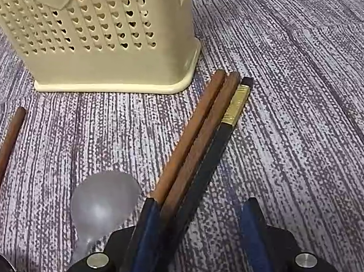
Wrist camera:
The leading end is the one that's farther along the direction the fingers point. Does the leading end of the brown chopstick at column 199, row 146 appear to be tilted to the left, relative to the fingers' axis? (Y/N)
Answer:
N
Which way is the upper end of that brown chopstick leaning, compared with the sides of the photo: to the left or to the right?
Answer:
right
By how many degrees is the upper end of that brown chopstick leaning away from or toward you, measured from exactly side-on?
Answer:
away by 33 degrees
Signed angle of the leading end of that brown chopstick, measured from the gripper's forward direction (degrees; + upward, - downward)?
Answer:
40
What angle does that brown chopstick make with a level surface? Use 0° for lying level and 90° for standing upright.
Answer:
0 degrees
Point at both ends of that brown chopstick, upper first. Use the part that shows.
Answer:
column 237, row 71 and column 162, row 220
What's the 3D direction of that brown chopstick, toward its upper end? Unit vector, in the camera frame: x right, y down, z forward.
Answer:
[0.42, -0.76, 0.50]
